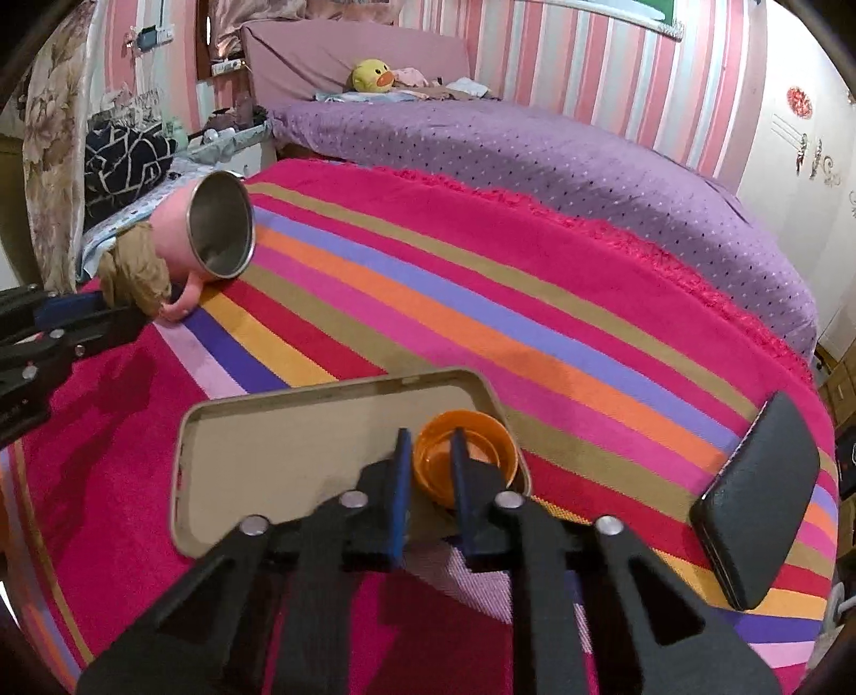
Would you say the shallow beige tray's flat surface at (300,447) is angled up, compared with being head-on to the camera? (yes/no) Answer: yes
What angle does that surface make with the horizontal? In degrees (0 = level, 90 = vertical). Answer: 1 degree
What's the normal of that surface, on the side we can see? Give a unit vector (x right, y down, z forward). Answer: [0.05, -0.65, -0.76]
